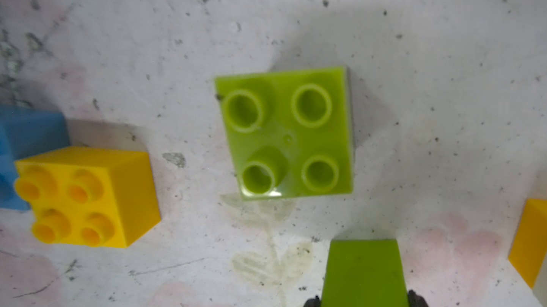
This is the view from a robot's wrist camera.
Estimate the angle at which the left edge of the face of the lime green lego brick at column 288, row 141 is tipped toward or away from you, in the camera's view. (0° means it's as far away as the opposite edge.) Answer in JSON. {"direction": "away", "degrees": 17}
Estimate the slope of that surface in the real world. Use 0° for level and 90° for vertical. 4 deg
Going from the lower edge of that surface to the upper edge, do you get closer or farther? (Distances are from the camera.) closer
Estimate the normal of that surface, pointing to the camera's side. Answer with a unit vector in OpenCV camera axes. x=-0.34, y=0.24, z=-0.91
